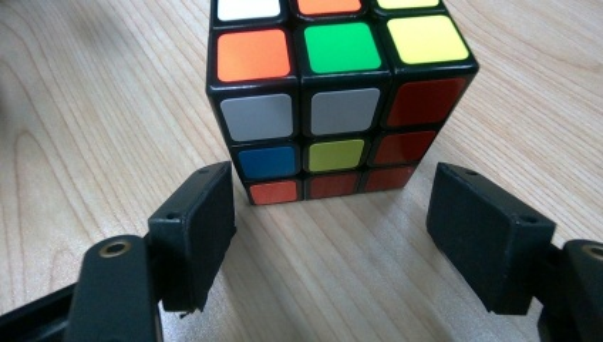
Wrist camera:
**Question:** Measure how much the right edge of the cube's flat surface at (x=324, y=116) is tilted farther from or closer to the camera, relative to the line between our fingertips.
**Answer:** farther by 6°

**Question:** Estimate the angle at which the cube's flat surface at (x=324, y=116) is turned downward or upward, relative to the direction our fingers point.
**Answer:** down by 42°

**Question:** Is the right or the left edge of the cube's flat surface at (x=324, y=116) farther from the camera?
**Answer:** right

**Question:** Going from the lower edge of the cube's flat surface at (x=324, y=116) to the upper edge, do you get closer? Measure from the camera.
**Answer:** yes

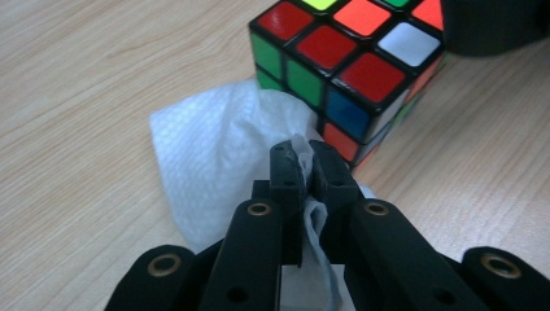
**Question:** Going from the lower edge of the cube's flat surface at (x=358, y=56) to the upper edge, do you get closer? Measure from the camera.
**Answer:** no

